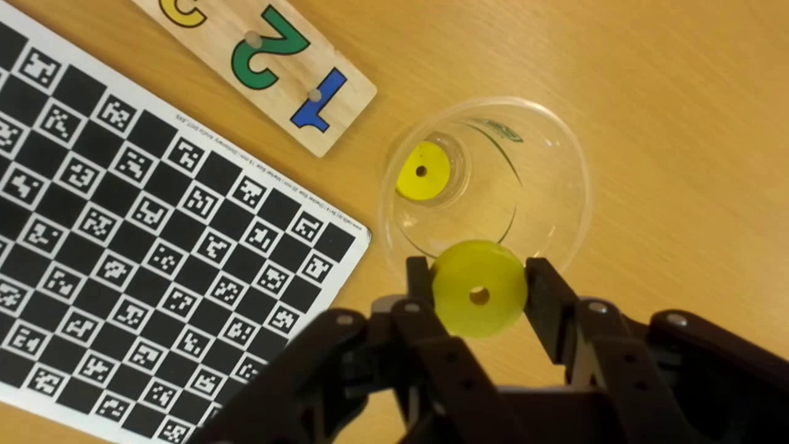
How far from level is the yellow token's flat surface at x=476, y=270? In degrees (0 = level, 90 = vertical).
14°.
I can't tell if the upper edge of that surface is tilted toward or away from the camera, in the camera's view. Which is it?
Toward the camera.
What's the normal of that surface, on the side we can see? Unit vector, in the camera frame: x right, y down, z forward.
[-0.02, 0.14, -0.99]
